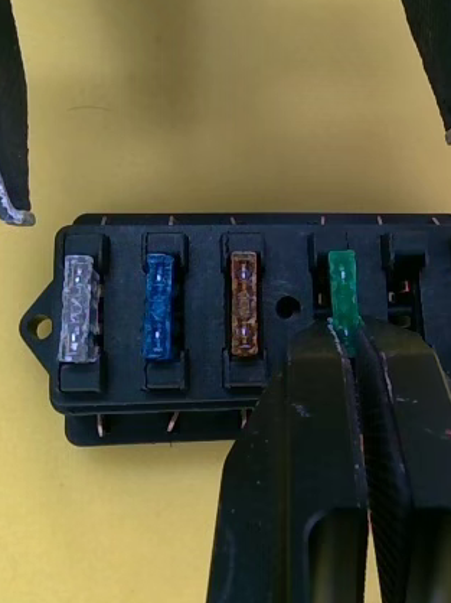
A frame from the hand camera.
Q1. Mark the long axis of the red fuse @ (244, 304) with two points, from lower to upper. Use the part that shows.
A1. (243, 357) and (244, 253)

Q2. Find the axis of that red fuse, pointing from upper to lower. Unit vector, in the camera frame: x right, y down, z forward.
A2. (-0.01, 0.98, -0.20)

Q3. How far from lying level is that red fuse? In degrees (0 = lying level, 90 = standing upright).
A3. 3°.

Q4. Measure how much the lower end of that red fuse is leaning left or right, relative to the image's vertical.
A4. 0°.

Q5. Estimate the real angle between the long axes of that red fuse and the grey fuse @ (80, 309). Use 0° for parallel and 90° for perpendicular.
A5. 3°.

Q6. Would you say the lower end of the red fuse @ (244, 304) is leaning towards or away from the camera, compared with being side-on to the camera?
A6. Towards.

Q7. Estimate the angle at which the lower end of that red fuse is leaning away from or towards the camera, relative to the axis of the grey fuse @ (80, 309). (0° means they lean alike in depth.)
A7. Towards by 2°.

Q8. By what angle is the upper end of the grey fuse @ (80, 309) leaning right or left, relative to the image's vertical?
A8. Right by 1°.

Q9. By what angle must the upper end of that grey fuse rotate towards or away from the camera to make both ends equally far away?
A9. Turn it towards the camera by 10°.

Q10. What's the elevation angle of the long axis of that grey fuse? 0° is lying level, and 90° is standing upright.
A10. 1°.

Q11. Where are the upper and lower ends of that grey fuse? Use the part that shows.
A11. (81, 255) and (80, 363)

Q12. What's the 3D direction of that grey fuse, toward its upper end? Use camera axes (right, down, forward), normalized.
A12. (-0.04, -0.98, 0.18)

